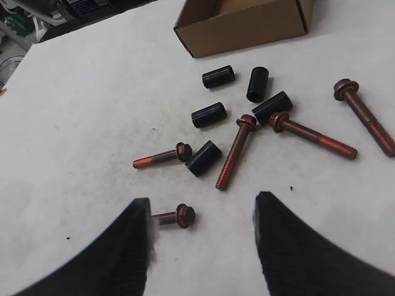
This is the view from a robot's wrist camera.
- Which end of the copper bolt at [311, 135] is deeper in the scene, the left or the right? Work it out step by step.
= Ends: left [270, 117]; right [356, 155]
Axis, right to left (right, down, forward): (-0.61, -0.42, 0.68)
Result: Left.
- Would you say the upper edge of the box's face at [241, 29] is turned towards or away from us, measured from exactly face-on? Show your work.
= Normal (right, down, forward): (-0.25, 0.84, -0.48)
Result: Towards.
